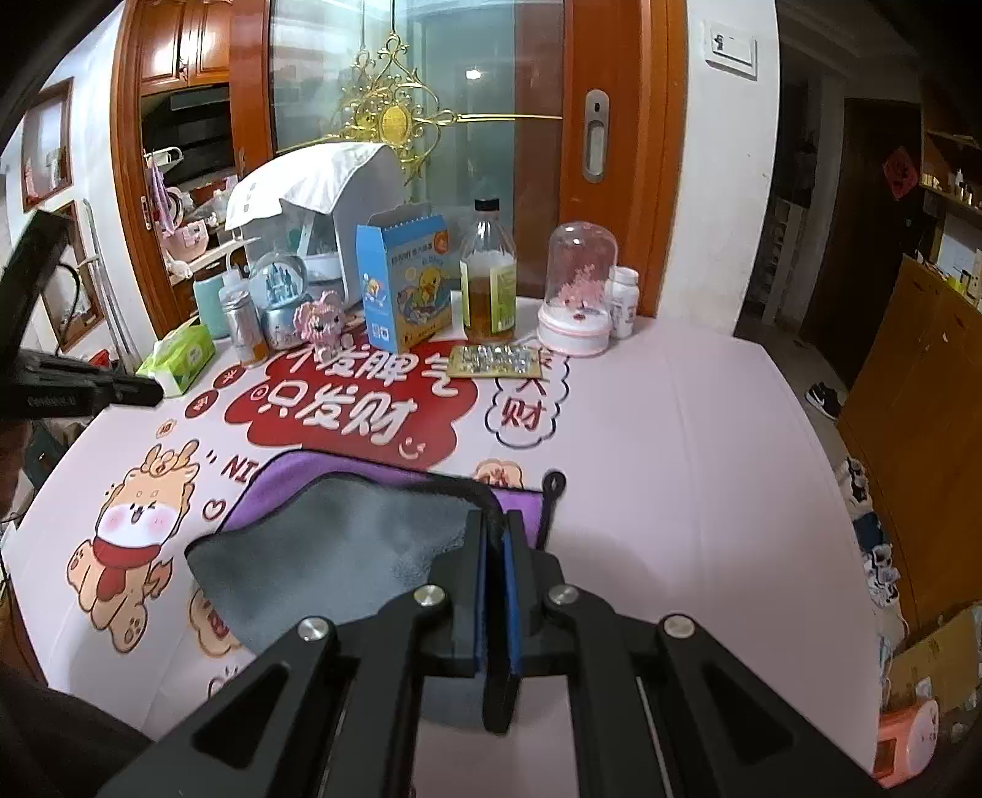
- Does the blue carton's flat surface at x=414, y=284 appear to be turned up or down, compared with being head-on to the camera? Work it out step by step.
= Normal (right, down, forward): x=0.84, y=0.33, z=-0.43
Result: down
